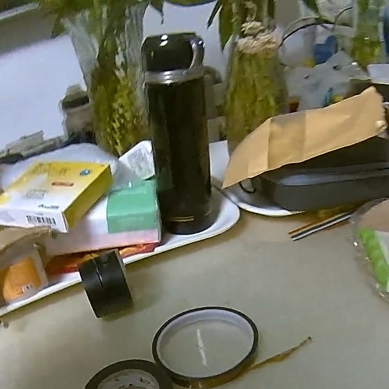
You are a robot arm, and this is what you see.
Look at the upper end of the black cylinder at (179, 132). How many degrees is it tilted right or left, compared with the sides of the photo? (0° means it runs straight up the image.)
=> left by 6 degrees
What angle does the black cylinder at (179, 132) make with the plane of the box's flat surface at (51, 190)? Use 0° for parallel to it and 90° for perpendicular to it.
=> 79 degrees
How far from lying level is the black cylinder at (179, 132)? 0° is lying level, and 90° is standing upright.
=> 88 degrees
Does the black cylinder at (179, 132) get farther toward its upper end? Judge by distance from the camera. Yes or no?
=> no
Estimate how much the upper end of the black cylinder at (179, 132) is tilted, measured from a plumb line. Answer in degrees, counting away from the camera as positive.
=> 2
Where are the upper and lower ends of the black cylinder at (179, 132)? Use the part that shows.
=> (168, 34) and (190, 233)
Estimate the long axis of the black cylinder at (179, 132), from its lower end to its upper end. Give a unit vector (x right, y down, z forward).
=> x=-0.10, y=-0.91, z=-0.39
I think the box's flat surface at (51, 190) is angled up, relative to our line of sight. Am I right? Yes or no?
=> yes
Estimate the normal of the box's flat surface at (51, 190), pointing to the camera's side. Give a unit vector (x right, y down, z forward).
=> x=-0.04, y=-0.83, z=-0.56
